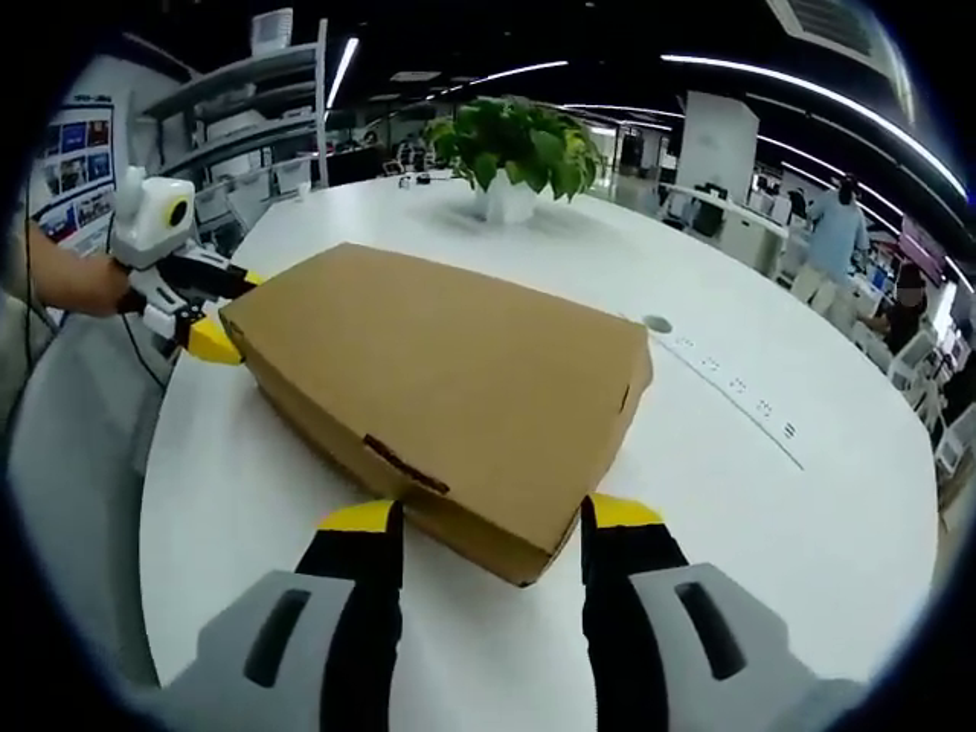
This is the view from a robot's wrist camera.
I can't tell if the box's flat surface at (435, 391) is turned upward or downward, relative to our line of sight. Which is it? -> Upward
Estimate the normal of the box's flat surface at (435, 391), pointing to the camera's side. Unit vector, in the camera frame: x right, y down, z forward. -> [0.01, -0.76, -0.65]
